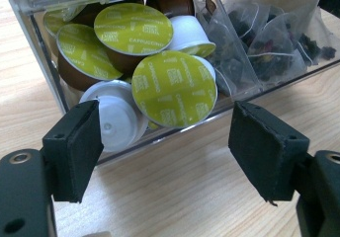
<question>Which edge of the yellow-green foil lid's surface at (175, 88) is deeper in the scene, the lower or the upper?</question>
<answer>The upper edge</answer>
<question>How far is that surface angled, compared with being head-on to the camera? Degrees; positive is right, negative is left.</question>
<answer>16</answer>
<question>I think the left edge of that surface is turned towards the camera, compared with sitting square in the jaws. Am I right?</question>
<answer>Yes</answer>
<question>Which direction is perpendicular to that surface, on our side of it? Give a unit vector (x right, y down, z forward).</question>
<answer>x=0.23, y=-0.31, z=-0.92</answer>
